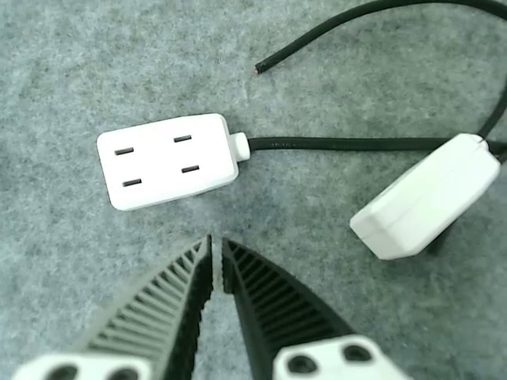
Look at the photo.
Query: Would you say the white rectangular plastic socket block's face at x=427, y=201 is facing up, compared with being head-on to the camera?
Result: yep
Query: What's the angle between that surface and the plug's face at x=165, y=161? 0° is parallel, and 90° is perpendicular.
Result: 12 deg
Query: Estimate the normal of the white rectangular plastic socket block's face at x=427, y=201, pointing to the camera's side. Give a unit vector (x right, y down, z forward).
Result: (-0.02, -0.21, -0.98)
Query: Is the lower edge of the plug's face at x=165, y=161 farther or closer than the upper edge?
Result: closer
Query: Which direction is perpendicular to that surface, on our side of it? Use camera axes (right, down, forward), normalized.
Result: (0.14, -0.08, -0.99)
